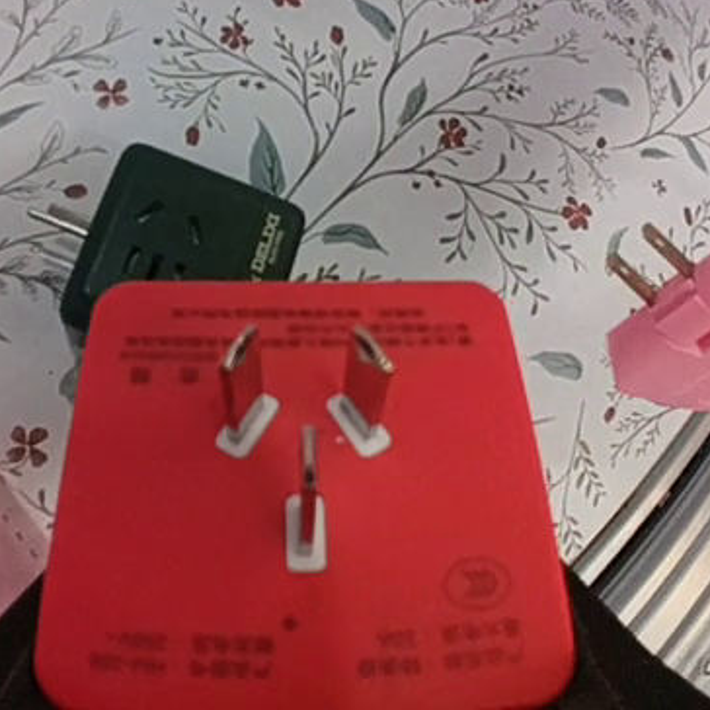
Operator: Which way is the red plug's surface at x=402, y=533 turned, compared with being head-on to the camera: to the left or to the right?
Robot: Right.
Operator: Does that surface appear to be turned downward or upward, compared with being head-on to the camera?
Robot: Up.
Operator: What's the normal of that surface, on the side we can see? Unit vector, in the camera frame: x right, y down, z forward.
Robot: [0.10, -0.53, -0.84]
